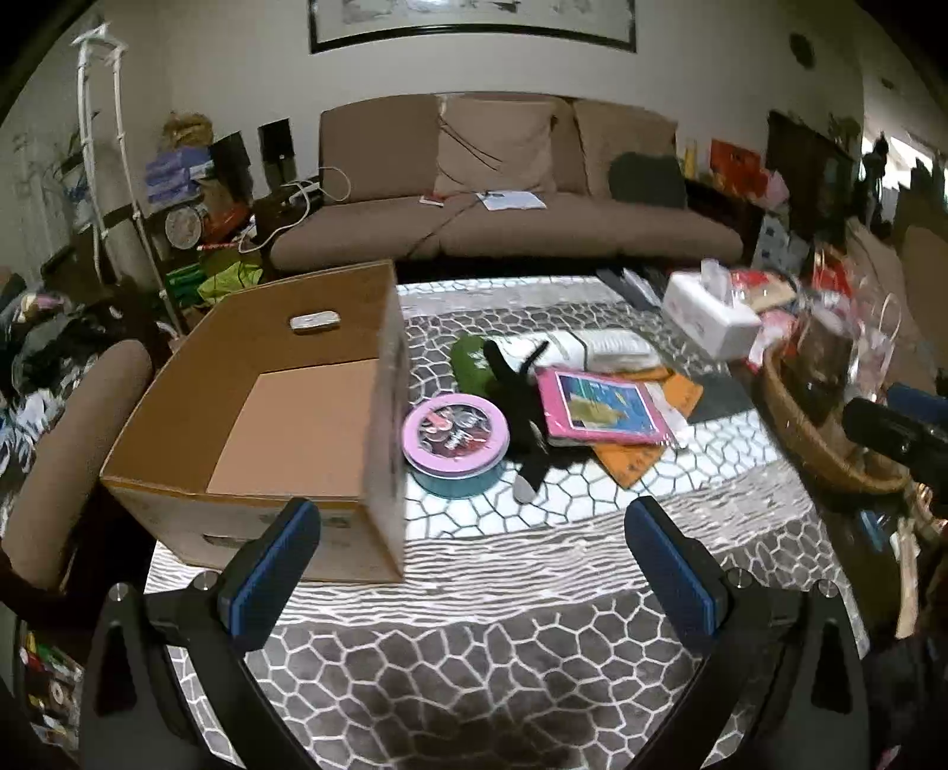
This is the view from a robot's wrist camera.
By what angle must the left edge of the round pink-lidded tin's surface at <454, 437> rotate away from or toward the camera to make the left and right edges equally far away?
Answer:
turn it toward the camera by 6°
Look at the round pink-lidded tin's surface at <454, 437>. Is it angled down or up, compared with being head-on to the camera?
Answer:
up
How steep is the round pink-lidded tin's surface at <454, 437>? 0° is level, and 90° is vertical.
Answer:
1°
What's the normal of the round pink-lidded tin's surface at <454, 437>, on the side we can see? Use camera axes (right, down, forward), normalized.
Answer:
(-0.04, -0.76, -0.65)
